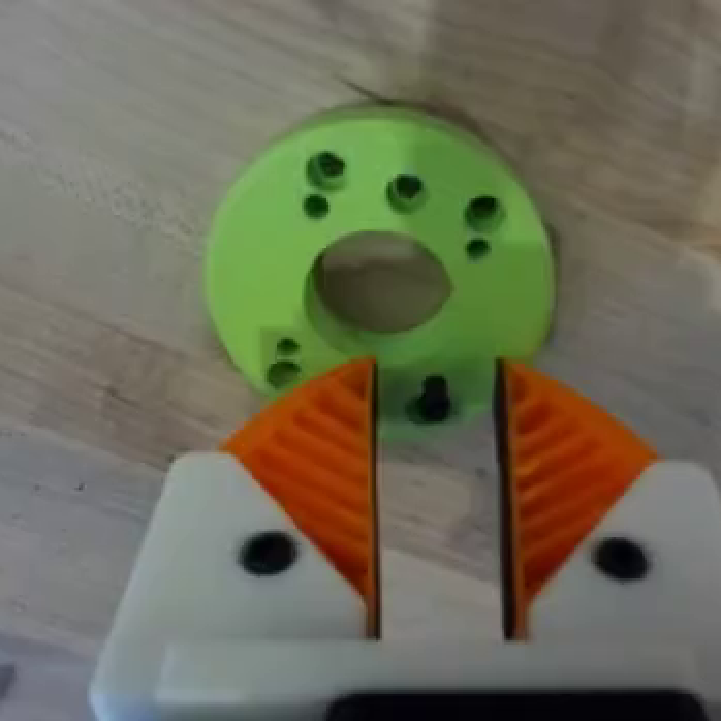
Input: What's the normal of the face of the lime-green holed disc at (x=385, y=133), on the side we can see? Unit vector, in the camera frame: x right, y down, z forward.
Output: [-0.09, 0.50, -0.86]
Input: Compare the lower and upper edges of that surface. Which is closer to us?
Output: the upper edge
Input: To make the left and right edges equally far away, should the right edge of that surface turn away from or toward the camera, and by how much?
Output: turn it 4° away from the camera
